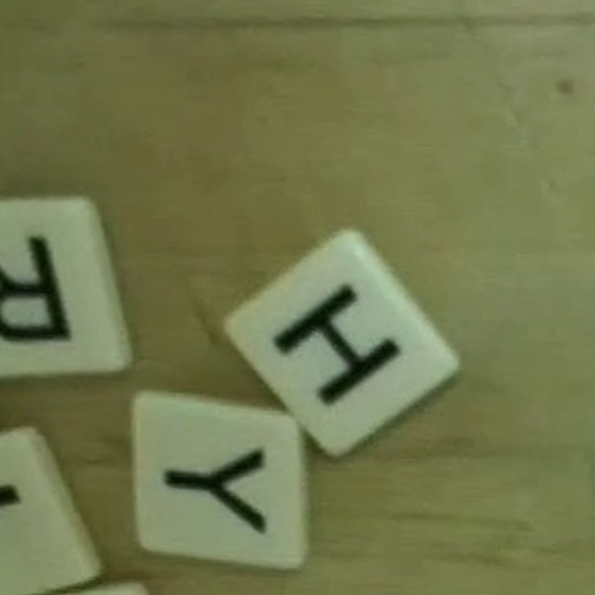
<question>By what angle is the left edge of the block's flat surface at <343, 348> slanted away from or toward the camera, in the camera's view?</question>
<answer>18 deg away</answer>
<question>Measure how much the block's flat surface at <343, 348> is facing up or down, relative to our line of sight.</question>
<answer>10 deg down</answer>
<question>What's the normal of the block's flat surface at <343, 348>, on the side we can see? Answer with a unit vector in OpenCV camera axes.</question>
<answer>[-0.33, 0.14, -0.93]</answer>
